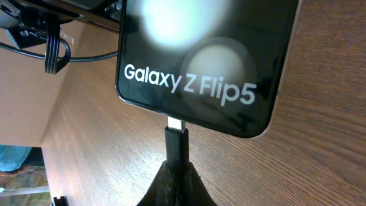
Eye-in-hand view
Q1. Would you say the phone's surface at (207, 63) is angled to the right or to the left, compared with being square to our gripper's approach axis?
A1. To the left.

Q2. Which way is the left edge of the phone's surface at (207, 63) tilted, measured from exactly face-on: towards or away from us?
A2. Away from us.

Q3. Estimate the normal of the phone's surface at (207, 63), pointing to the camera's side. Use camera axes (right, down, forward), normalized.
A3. (-0.45, 0.06, -0.89)

